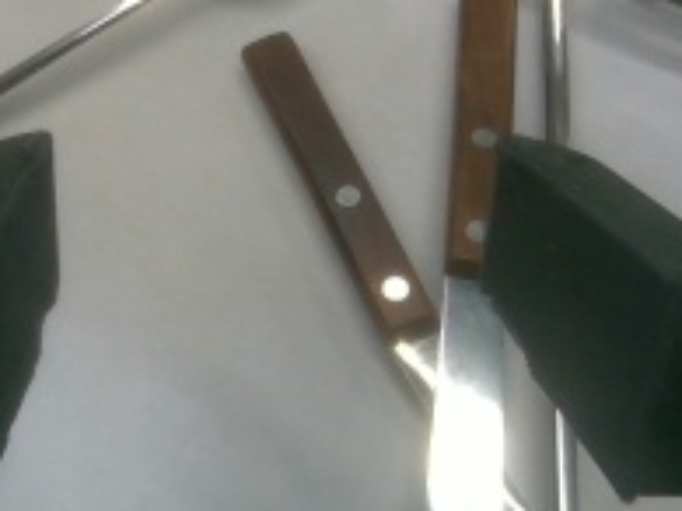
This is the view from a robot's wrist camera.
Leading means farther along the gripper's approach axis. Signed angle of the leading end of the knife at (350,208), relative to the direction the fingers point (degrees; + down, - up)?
-33
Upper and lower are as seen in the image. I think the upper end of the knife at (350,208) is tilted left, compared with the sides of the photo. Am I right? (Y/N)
Y
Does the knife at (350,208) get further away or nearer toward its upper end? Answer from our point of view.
further away
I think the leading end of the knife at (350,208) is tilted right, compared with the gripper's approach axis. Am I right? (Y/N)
N
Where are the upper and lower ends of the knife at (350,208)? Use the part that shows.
(262,38) and (444,393)
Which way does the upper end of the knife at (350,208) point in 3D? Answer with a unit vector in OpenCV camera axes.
x=-0.39, y=-0.82, z=0.42
